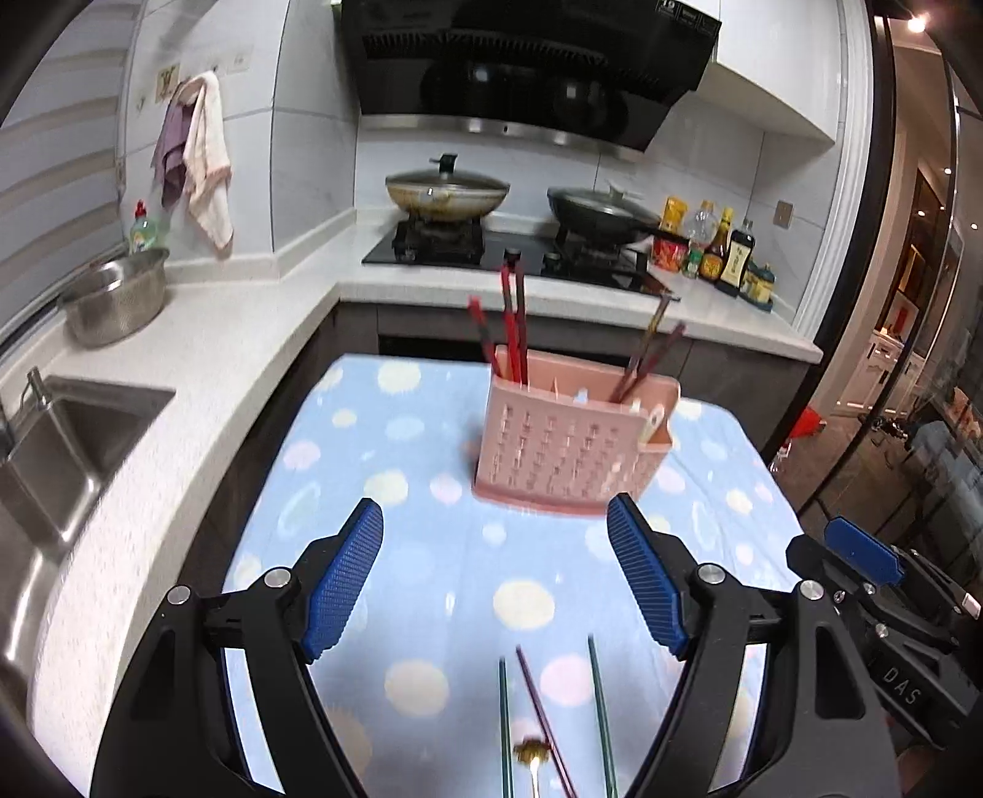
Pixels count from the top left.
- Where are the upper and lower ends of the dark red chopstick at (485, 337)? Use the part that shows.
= (472, 296) and (498, 379)
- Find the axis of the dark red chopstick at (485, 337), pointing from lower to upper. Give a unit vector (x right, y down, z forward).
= (-0.22, -0.62, -0.76)
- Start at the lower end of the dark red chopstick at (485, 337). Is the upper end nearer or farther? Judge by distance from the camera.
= Nearer.
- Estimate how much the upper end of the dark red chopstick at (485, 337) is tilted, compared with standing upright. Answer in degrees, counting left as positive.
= 20
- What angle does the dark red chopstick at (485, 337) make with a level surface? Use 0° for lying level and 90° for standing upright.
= 66 degrees.
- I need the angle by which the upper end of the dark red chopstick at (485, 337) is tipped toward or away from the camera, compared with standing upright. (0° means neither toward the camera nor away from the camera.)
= 15 degrees toward the camera.
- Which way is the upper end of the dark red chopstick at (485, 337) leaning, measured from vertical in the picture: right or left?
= Left.
